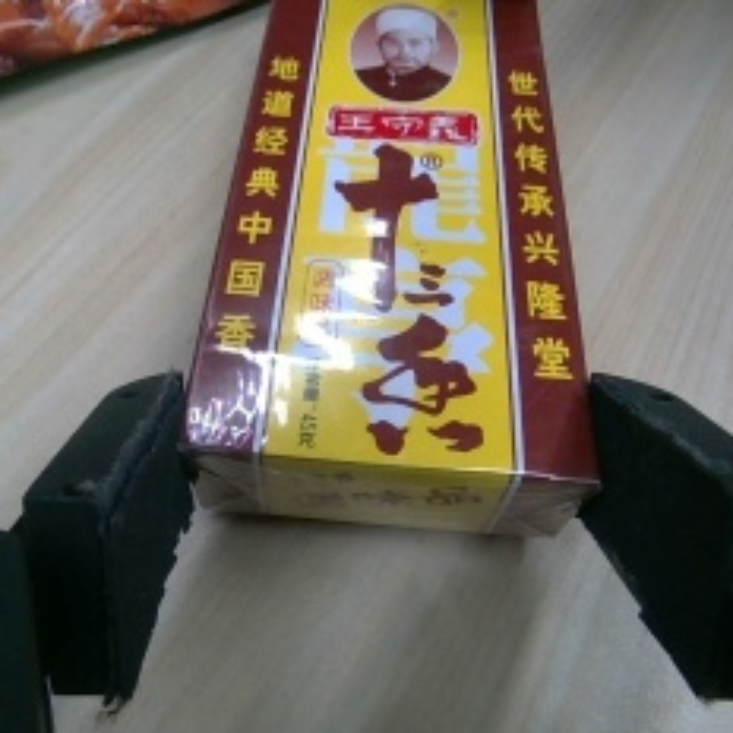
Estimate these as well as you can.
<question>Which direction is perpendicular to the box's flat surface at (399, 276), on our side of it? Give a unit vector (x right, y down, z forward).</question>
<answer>[0.06, -0.51, -0.86]</answer>
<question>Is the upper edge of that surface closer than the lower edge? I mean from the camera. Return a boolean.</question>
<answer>false</answer>
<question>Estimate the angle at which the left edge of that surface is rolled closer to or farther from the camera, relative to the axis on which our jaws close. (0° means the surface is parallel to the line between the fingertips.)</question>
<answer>0°</answer>
